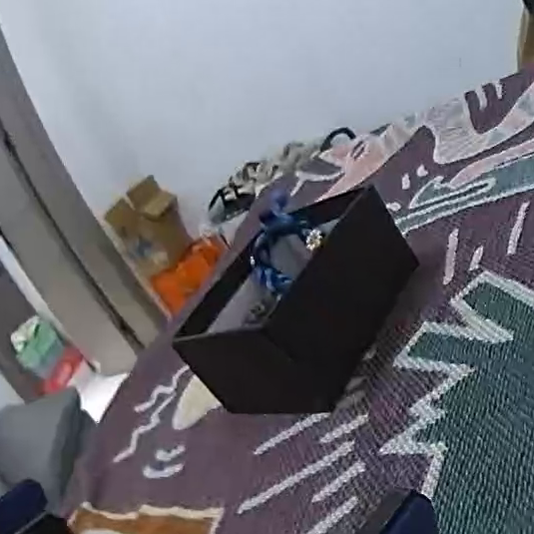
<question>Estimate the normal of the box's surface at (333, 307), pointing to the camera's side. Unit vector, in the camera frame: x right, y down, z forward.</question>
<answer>(0.59, -0.13, -0.80)</answer>
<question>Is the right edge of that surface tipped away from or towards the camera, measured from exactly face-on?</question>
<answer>away from the camera</answer>
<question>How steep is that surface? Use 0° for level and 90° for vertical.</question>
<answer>89 degrees</answer>
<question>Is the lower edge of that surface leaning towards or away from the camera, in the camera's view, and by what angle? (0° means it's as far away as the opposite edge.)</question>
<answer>towards the camera by 7 degrees</answer>
